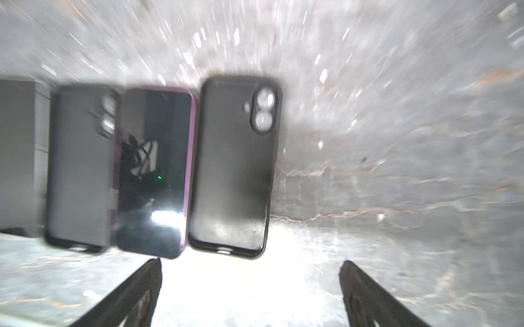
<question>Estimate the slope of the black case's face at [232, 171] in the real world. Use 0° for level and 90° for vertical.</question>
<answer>1°</answer>
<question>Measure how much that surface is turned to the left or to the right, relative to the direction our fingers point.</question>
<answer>6° left</answer>
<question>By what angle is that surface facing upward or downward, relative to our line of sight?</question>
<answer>4° down</answer>
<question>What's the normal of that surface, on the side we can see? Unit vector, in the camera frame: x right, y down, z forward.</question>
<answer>(-0.02, 0.03, -1.00)</answer>
